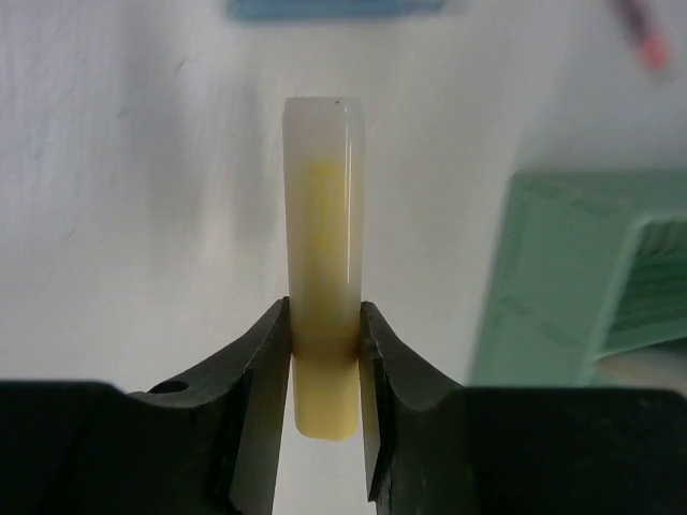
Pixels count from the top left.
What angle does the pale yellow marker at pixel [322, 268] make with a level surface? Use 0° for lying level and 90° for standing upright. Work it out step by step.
Ends: upper [314, 97]; lower [331, 441]
Axis, lower to upper (right, down, forward): [-0.03, -0.97, -0.26]
Up: [0.37, 0.38, -0.85]
Result: 9°
